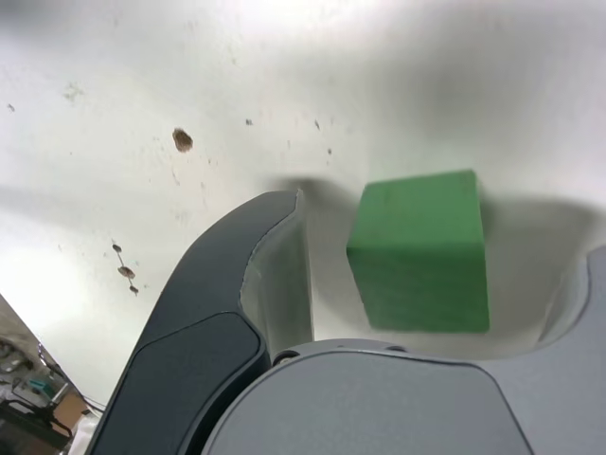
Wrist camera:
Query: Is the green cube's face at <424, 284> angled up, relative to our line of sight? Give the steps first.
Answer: Normal (right, down, forward): (-0.28, 0.58, -0.76)
Result: No
